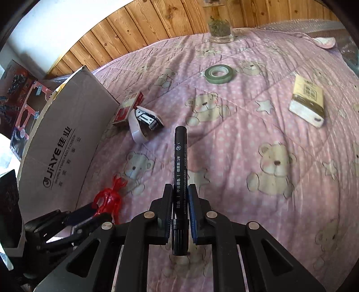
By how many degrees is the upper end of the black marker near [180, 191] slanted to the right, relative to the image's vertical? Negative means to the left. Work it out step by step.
Ends: upper [180, 125]; lower [179, 256]
Result: 0
